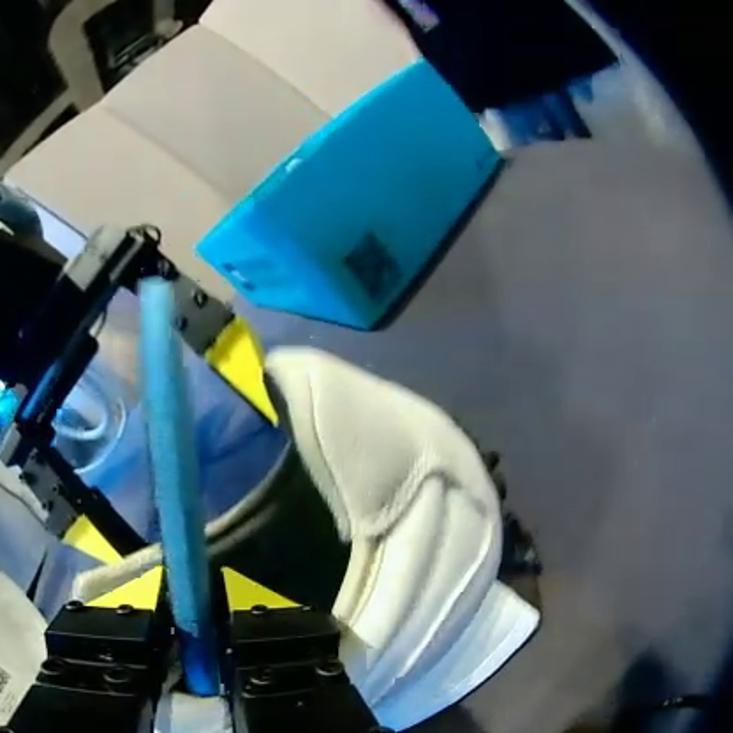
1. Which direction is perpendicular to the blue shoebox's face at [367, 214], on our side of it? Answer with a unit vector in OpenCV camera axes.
x=0.54, y=0.22, z=-0.81
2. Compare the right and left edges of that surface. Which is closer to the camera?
Left.
